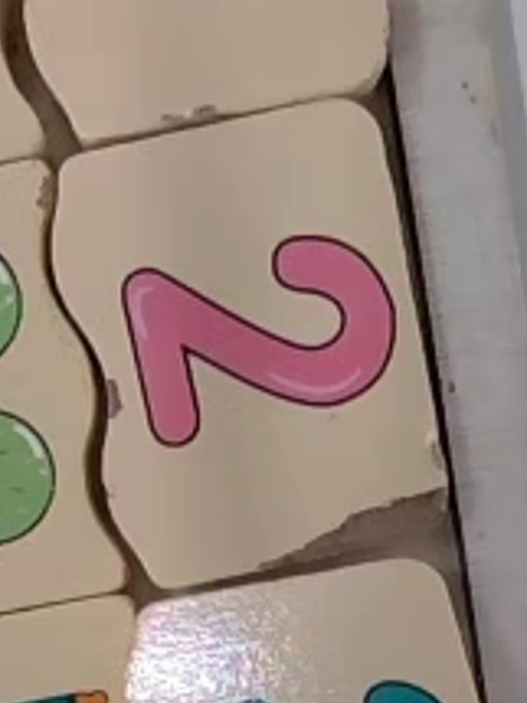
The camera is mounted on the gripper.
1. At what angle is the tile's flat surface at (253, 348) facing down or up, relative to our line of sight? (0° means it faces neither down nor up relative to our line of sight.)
9° up
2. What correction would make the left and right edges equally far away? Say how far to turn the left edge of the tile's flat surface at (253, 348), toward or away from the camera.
turn it 3° away from the camera
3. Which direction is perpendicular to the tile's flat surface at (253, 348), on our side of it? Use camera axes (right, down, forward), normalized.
x=0.06, y=-0.15, z=-0.99
